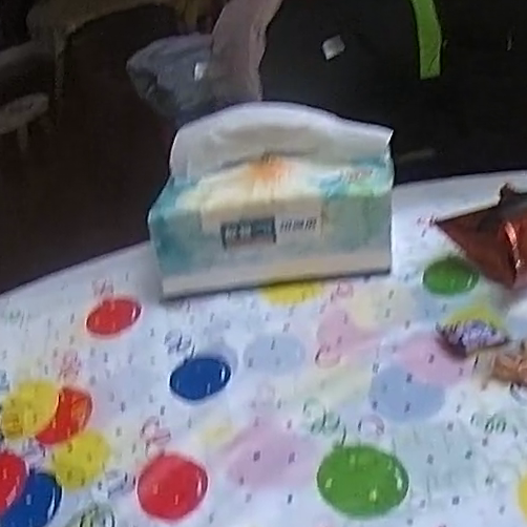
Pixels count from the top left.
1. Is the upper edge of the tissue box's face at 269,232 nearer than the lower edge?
Yes.
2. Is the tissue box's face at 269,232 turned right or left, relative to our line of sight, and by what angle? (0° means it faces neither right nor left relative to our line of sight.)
Left by 4 degrees.
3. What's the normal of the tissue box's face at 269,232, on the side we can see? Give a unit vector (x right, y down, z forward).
x=-0.05, y=0.52, z=-0.85
